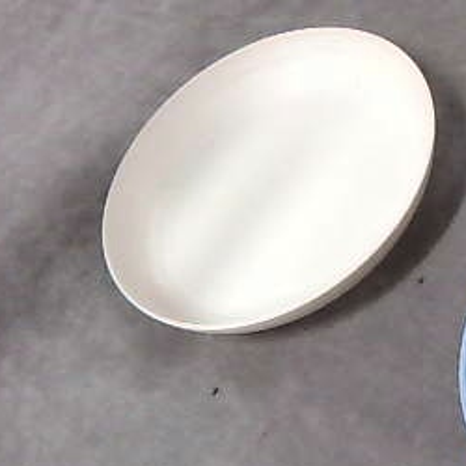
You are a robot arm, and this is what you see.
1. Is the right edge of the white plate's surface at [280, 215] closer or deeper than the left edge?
closer
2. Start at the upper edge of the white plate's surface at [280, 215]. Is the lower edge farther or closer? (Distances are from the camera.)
closer
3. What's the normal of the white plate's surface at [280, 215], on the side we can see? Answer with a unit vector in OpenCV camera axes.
[-0.52, -0.57, -0.64]
